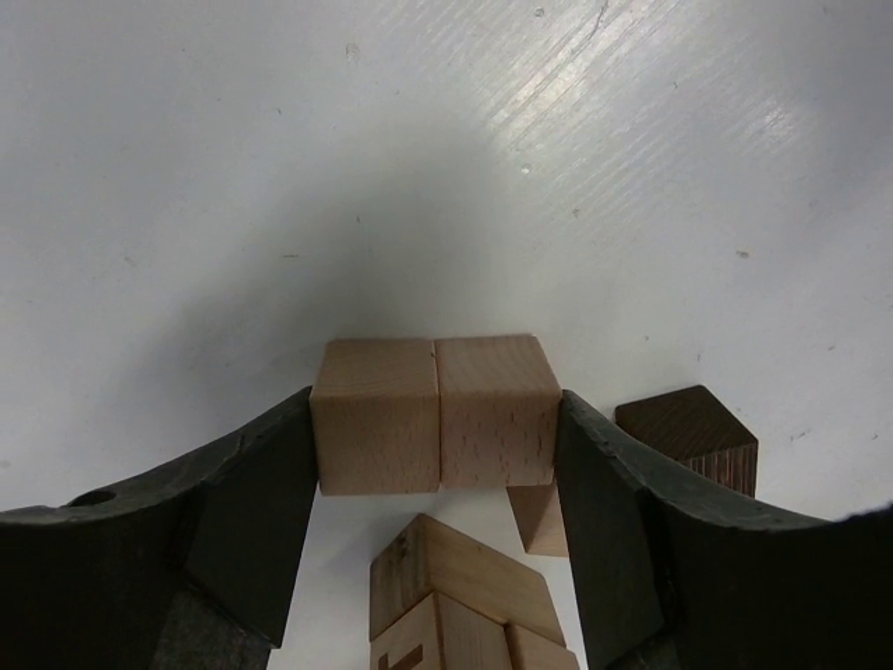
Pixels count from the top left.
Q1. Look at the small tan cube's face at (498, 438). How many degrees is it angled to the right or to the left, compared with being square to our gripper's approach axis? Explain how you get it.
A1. Normal (right, down, forward): (0.06, 0.36, -0.93)
Fingers: (0.02, -0.77, 0.64)
Result: 6° right

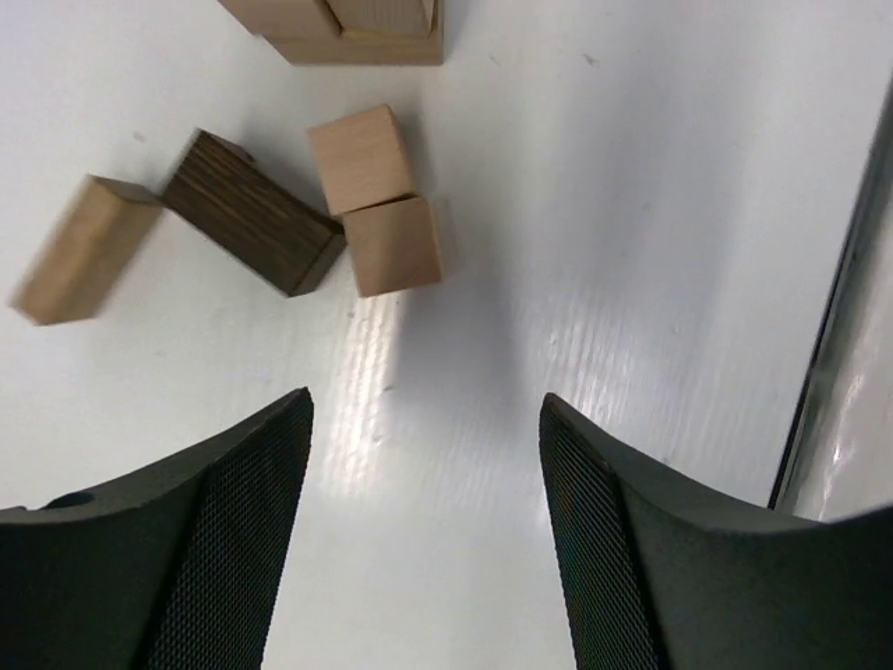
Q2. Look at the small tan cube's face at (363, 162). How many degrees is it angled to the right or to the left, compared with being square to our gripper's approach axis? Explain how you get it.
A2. Normal (right, down, forward): (-0.07, 0.15, -0.99)
Fingers: (0.01, -0.77, 0.64)
Result: 5° left

